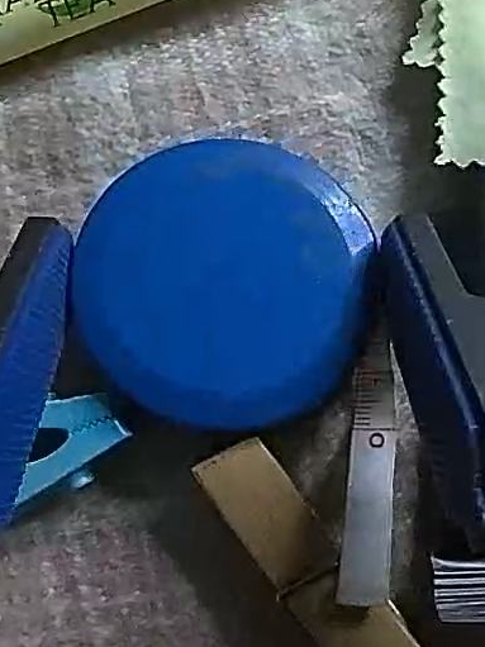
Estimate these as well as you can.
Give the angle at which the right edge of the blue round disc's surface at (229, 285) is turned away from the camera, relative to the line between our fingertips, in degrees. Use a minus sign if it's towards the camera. 4
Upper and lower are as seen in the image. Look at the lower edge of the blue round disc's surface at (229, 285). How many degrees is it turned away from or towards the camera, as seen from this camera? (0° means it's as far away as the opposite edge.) towards the camera by 17°
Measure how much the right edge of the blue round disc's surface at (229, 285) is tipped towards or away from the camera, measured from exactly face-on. away from the camera by 5°
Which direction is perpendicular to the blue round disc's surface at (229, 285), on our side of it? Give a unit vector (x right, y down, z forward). x=0.10, y=-0.25, z=-0.96
